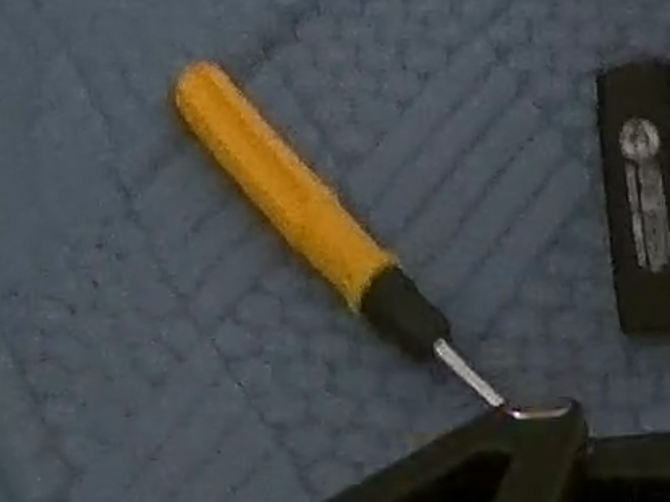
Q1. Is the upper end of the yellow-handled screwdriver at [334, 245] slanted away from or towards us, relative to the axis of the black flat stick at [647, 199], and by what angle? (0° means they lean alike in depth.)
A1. 1° away from us

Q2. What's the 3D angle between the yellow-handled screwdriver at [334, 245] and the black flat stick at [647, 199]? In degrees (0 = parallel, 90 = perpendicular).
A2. 42°

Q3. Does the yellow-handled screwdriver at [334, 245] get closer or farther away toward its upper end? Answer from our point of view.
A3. farther away

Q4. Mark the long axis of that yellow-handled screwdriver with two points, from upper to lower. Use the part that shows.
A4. [182, 71] and [500, 408]

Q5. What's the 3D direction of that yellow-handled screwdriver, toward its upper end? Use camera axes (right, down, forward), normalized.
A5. [-0.66, -0.64, 0.41]

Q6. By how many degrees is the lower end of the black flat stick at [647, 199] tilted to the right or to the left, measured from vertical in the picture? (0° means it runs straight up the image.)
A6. 8° to the right

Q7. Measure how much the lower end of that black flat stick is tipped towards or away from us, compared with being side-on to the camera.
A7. 25° towards us

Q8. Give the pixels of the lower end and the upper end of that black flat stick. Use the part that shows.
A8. [668, 337] and [630, 60]

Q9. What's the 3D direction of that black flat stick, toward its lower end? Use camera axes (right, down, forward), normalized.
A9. [0.00, 0.92, -0.39]

